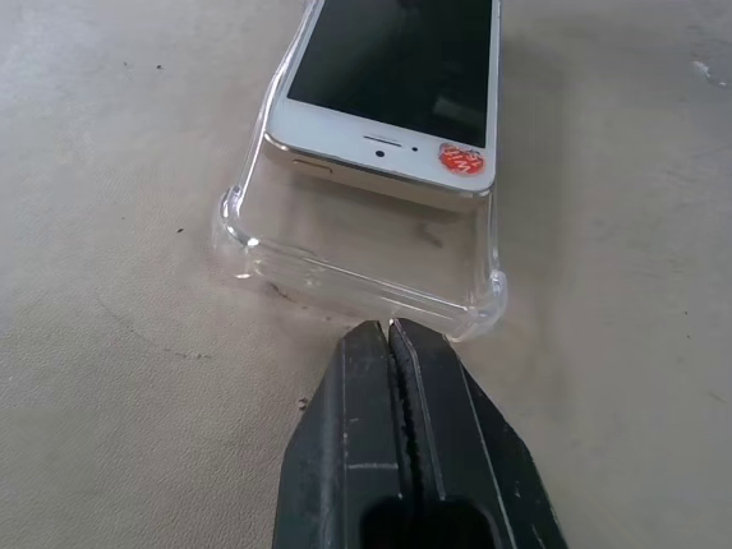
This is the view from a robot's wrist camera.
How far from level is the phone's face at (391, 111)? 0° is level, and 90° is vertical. 3°
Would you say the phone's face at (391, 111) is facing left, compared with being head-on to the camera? Nope
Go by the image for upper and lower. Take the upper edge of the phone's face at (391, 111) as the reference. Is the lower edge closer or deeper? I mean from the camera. Closer
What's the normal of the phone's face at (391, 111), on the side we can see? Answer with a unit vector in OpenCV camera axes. (0.17, -0.54, -0.82)
